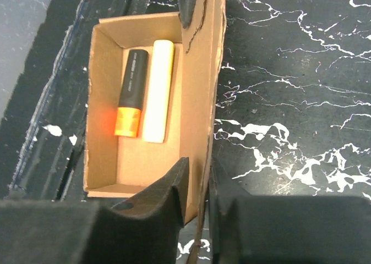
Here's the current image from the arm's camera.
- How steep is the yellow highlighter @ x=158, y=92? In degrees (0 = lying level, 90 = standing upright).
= 7 deg
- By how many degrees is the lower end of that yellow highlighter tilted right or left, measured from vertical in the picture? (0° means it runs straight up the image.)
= left by 8 deg
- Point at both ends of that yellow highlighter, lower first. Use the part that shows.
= x=151, y=142 and x=166, y=40
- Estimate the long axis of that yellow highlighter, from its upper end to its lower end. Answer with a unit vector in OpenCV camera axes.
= [-0.13, 0.99, -0.06]
